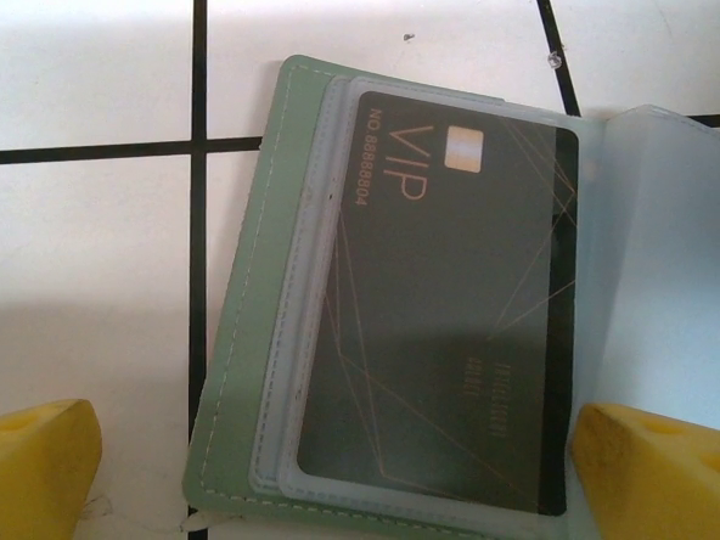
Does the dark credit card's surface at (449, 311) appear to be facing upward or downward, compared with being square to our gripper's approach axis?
up
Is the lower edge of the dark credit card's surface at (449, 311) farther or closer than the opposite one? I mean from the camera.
closer
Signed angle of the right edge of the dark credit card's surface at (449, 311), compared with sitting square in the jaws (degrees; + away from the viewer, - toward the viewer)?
4
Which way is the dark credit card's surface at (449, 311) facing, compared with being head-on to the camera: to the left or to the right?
right
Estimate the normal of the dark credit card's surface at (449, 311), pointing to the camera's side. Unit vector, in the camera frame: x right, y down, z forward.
x=0.12, y=-0.25, z=-0.96
